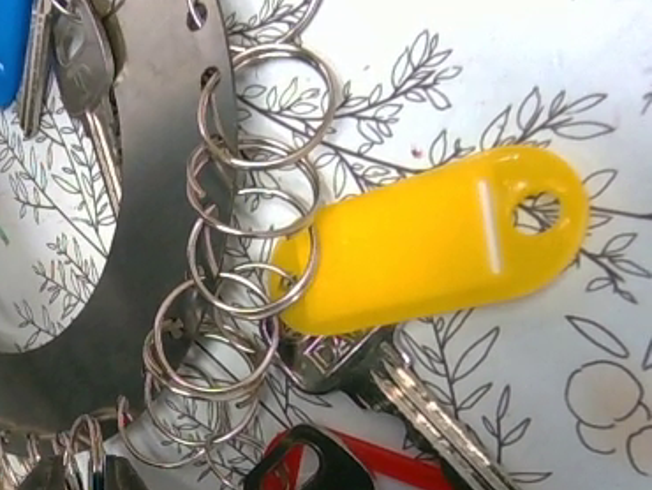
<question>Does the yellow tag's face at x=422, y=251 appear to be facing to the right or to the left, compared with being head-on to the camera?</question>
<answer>left</answer>
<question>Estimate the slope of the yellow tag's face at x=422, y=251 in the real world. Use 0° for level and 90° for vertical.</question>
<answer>7°</answer>
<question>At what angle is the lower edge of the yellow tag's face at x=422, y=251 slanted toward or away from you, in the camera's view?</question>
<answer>toward by 4°</answer>
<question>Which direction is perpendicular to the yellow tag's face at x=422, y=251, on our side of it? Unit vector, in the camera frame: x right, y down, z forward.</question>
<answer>x=-0.36, y=-0.08, z=-0.93</answer>
